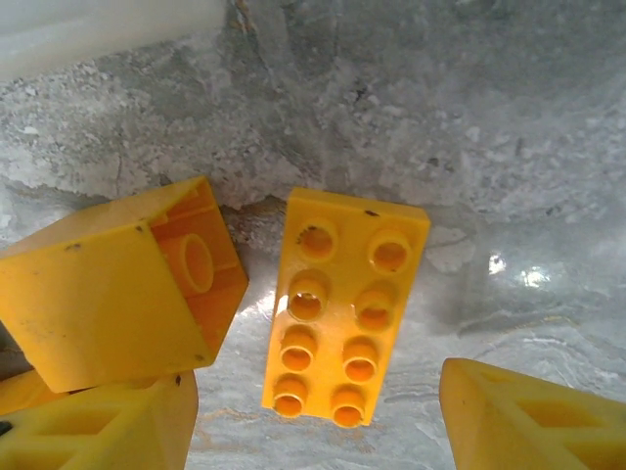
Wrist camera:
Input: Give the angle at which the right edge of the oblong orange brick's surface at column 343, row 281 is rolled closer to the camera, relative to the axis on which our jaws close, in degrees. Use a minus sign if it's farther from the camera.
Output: 6
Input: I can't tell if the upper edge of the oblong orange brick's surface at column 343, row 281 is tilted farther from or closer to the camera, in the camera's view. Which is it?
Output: closer
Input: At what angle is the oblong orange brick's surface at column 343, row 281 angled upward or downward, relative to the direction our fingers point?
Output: 3° up
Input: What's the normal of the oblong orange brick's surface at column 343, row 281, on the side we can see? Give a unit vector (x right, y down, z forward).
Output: x=-0.10, y=0.38, z=-0.92
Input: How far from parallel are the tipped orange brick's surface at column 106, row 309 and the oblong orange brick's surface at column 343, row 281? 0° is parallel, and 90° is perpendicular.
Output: 2°
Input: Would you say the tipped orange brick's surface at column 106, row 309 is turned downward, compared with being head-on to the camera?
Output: yes
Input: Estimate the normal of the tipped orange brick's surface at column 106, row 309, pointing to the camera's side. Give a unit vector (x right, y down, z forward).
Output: x=-0.06, y=0.37, z=-0.93
